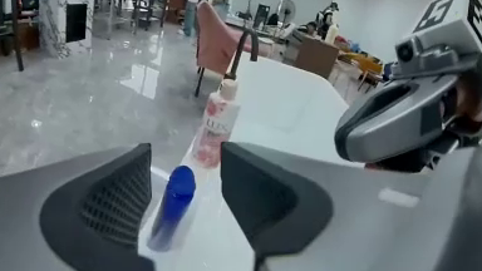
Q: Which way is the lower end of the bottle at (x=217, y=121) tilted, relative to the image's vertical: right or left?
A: Left
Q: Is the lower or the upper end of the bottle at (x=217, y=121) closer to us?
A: Upper
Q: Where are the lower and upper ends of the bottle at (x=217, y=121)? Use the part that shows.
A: (x=201, y=166) and (x=231, y=79)
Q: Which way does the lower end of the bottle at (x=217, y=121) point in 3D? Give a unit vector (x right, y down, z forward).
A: [-0.33, 0.77, 0.55]
